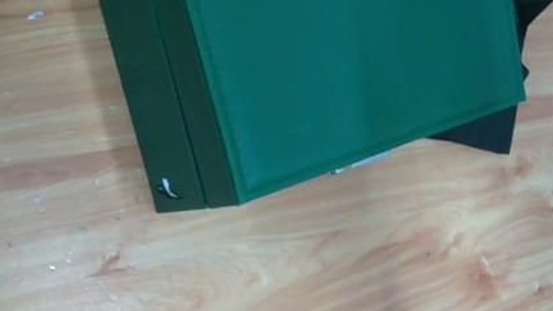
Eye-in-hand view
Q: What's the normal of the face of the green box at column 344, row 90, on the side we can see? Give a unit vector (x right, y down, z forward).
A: [0.60, -0.11, -0.79]
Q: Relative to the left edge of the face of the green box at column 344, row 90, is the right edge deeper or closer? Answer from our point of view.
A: Deeper.
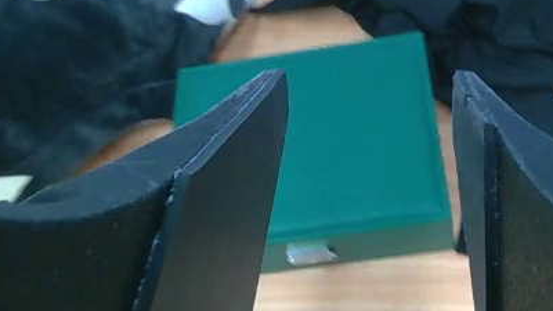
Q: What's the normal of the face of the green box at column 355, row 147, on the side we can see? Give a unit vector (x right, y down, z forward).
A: [-0.28, -0.37, -0.88]
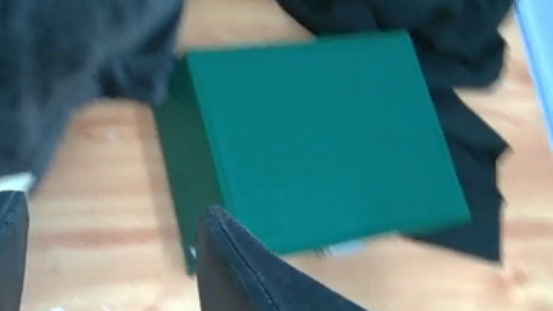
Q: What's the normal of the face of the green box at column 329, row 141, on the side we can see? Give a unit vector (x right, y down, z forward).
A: [0.51, -0.26, -0.82]
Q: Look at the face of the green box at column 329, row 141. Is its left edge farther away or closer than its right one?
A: Closer.
